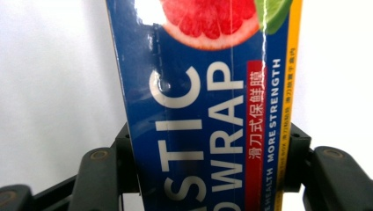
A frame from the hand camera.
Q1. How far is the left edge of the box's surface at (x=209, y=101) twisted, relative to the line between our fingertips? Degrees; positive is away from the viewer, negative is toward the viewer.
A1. 0

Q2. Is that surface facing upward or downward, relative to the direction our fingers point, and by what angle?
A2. upward by 1 degree

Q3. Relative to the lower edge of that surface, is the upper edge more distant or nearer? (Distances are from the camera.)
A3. nearer

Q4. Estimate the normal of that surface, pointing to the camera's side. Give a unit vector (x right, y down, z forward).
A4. x=0.00, y=0.30, z=-0.96

